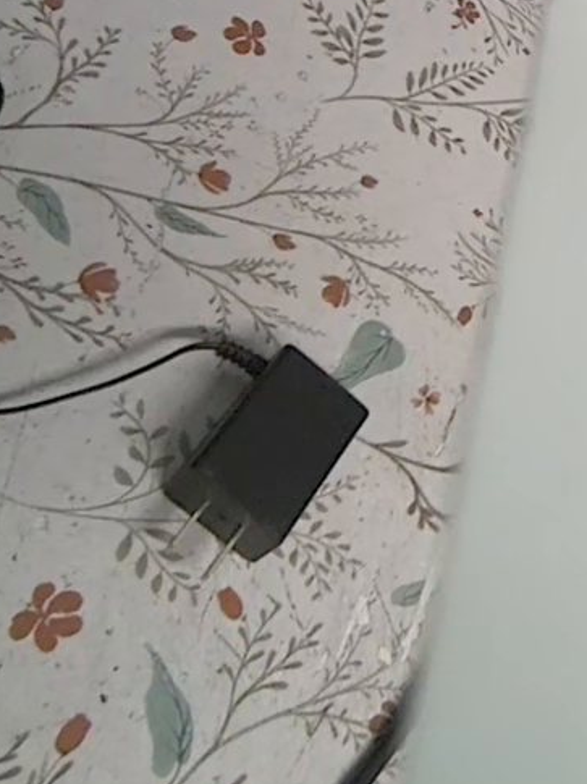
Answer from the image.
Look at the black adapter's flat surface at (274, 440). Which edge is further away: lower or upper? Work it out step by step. Normal (right, down, forward): (0.37, -0.32, -0.87)
Result: The upper edge
